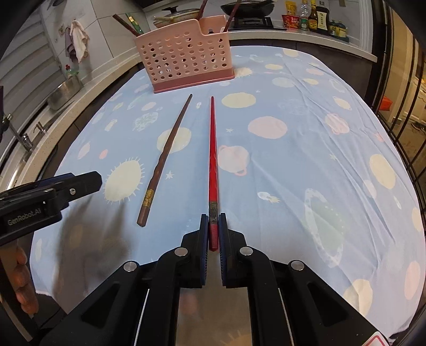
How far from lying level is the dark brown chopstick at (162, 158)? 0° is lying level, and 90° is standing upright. 1 deg
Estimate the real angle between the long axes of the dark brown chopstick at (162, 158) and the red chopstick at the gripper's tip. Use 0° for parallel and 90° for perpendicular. 8 deg
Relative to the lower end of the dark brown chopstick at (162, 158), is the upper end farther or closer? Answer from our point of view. farther
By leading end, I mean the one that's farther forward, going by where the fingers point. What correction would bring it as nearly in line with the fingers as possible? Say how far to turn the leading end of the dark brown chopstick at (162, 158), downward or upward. turn it 41 deg down
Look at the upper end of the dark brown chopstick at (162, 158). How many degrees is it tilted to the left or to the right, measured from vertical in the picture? 21 deg right
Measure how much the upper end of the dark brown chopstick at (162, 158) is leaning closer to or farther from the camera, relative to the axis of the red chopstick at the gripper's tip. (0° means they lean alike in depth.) 7 deg closer
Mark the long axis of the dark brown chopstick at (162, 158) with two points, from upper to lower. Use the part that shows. (191, 94) and (140, 226)
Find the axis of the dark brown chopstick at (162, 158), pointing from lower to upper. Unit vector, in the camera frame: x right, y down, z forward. [0.12, -0.81, 0.58]
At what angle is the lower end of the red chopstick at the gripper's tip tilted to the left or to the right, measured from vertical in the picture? 0 deg
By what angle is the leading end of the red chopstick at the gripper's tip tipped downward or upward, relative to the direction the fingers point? 37 deg up
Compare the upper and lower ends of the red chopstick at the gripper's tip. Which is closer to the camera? lower
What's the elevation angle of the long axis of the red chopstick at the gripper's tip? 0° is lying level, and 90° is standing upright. 4 deg
